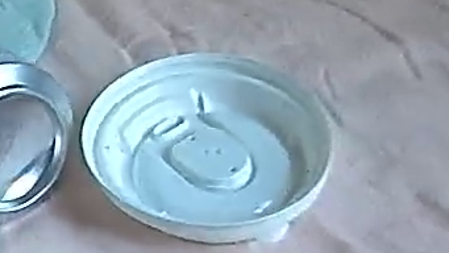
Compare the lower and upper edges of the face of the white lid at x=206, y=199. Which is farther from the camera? the upper edge
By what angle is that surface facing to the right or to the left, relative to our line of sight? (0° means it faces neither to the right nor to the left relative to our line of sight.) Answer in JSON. {"direction": "none", "degrees": 0}
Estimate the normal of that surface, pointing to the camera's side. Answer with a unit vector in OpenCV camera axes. [0.01, -0.73, -0.68]
